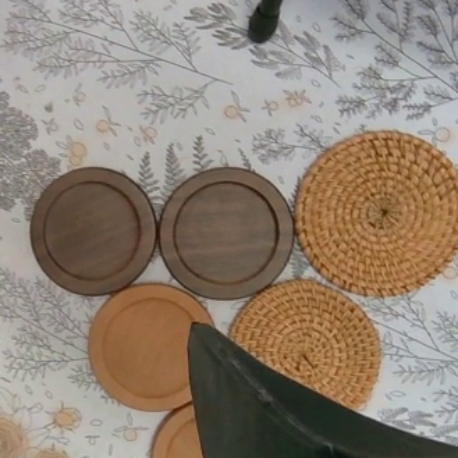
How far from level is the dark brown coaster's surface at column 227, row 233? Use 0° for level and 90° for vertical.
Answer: 0 degrees
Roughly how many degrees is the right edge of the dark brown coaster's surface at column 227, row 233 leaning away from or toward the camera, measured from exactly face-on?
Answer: away by 5 degrees
